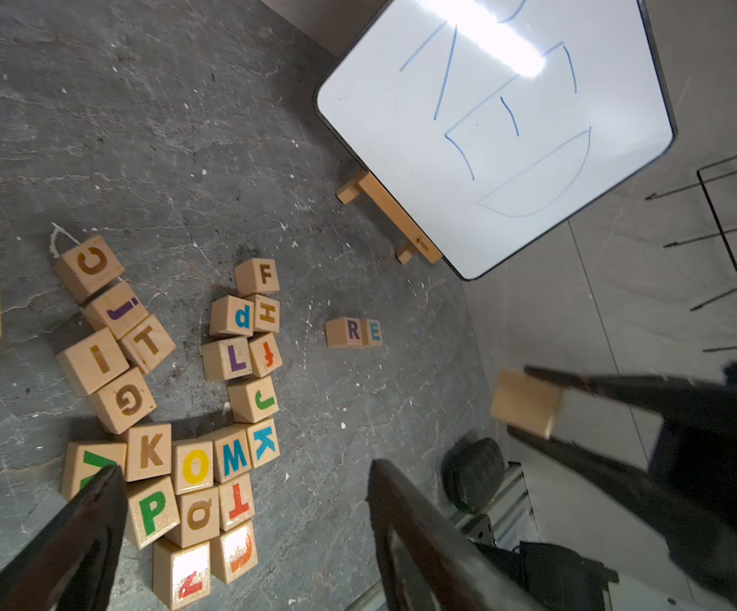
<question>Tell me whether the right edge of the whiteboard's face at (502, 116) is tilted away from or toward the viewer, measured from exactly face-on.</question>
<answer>away</answer>
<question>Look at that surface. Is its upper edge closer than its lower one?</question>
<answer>yes</answer>
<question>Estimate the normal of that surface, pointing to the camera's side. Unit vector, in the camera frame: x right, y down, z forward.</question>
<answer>x=0.26, y=0.70, z=-0.66</answer>
